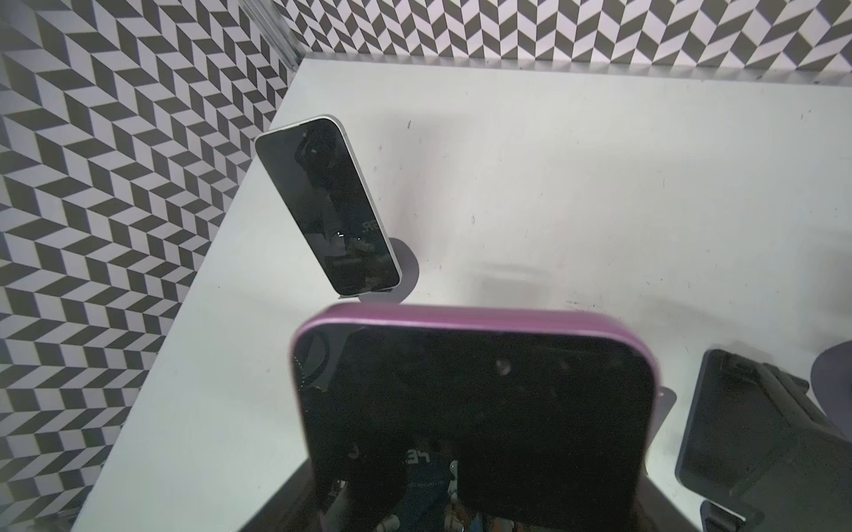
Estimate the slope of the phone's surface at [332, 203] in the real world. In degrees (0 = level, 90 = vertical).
55°
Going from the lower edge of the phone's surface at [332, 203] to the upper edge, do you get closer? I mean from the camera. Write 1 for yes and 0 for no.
1
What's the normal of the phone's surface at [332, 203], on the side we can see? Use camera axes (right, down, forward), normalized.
[-0.02, 0.54, -0.84]
